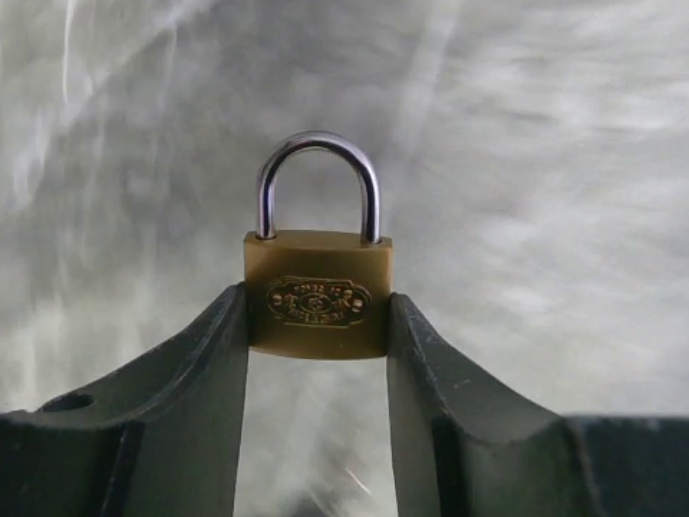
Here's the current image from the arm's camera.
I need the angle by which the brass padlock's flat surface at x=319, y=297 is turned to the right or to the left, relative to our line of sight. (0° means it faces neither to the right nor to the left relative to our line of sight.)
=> 3 degrees left
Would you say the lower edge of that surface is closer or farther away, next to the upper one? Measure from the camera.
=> farther away
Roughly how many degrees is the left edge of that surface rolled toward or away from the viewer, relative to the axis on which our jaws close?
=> 0 degrees
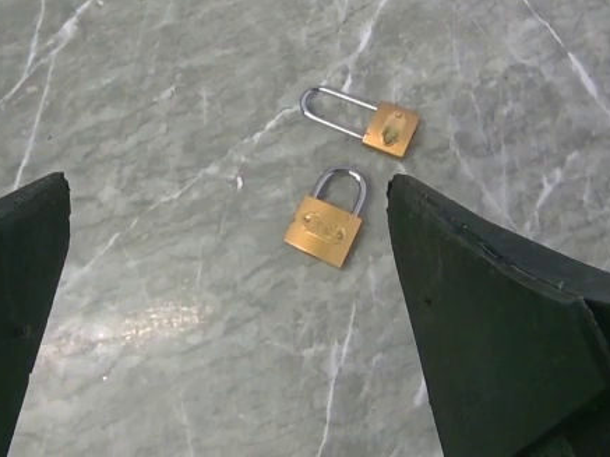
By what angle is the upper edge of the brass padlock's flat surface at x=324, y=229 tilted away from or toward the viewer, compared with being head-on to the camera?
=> 12 degrees away
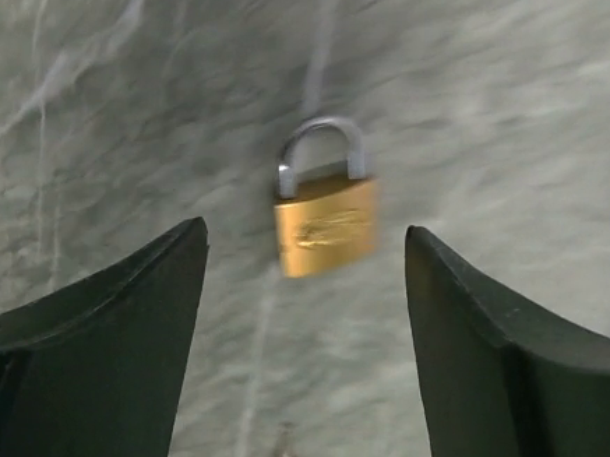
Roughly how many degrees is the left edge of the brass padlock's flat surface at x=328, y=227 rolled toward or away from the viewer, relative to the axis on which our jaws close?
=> 26 degrees toward
